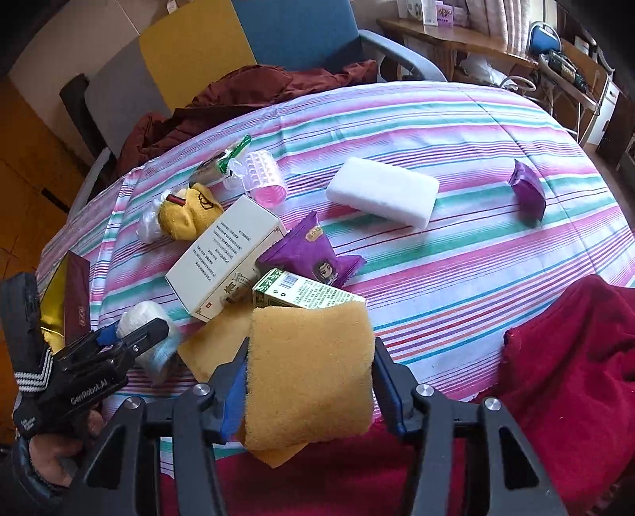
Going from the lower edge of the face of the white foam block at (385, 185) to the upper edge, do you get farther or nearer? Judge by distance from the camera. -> Farther
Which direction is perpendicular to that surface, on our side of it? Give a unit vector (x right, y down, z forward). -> [-0.22, -0.47, -0.86]
